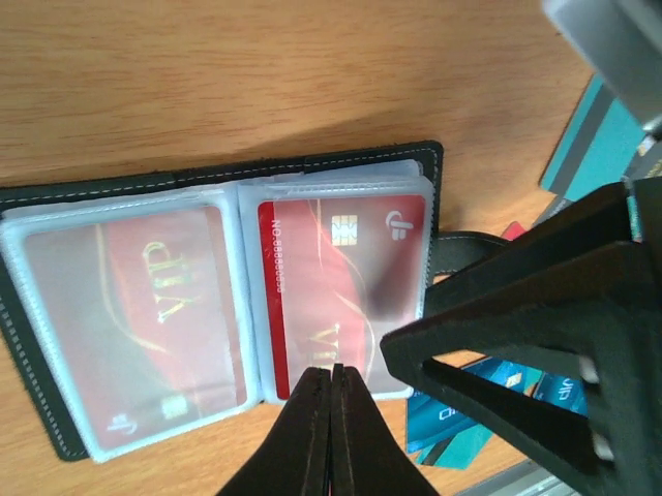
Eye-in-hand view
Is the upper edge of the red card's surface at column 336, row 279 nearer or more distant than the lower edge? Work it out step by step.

Normal (right, down, forward): (0.17, 0.42, -0.89)
Result: Nearer

